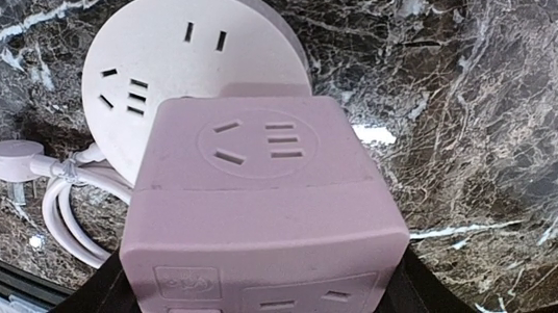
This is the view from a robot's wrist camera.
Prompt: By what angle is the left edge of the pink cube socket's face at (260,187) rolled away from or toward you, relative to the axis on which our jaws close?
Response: Toward by 4°.

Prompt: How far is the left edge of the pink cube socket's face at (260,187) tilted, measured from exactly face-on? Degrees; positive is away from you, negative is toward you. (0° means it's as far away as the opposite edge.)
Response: -4

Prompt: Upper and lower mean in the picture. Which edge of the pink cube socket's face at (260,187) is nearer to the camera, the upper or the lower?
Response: Lower.

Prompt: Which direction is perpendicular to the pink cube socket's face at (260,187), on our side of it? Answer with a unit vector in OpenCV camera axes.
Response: (0.08, -0.79, -0.61)

